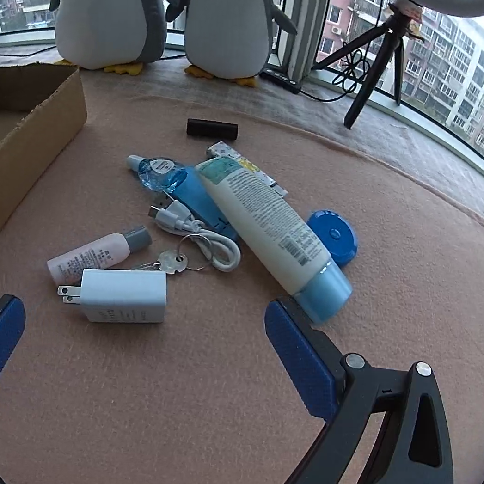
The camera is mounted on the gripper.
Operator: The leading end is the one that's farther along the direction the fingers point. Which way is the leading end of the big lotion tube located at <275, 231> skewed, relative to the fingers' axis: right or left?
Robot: Left
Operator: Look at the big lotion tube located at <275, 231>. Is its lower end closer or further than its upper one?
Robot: Closer
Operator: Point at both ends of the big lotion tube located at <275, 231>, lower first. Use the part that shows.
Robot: <338, 310> and <205, 157>
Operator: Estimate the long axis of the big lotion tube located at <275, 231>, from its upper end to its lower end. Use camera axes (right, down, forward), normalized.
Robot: (0.64, 0.74, -0.19)
